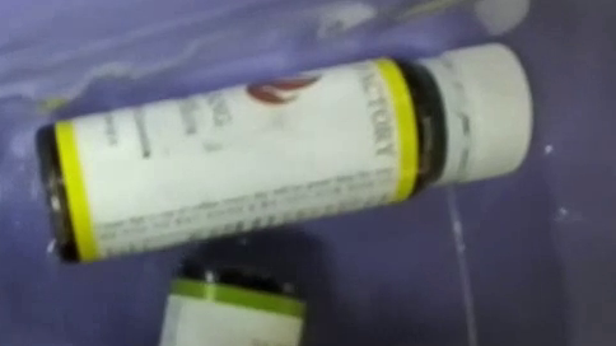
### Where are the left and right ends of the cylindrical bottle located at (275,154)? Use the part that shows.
(46,203) and (531,98)

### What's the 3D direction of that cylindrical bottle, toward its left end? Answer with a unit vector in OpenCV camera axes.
x=-0.95, y=0.19, z=-0.25

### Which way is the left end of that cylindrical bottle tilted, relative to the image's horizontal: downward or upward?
Downward.

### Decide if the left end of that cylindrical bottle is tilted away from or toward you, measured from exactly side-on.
Toward me.

